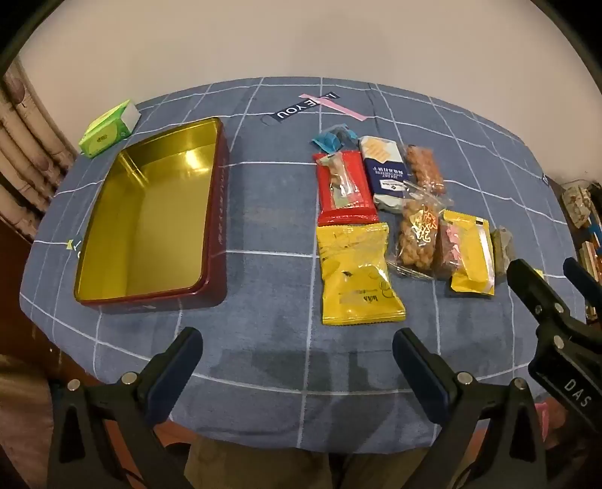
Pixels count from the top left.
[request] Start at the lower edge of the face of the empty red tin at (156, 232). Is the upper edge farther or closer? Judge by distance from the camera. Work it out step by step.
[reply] Normal (right, down, forward): (0.01, -0.44, -0.90)
Result: farther
